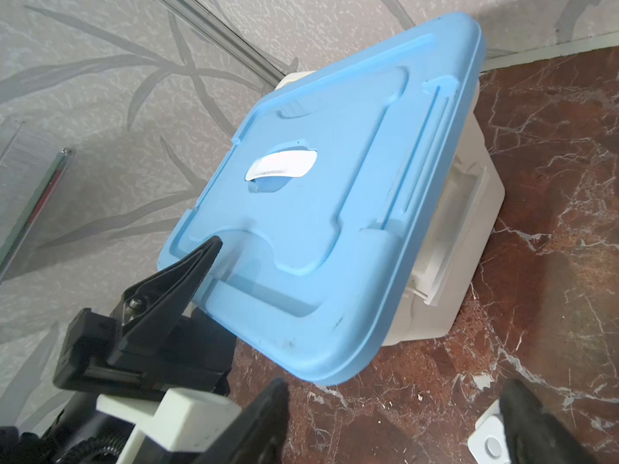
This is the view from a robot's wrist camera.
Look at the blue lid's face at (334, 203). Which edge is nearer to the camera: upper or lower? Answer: the lower edge
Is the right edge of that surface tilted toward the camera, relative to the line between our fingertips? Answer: yep
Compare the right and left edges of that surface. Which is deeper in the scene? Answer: the left edge
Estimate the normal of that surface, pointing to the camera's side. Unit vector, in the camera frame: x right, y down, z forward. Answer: [-0.68, -0.47, -0.55]
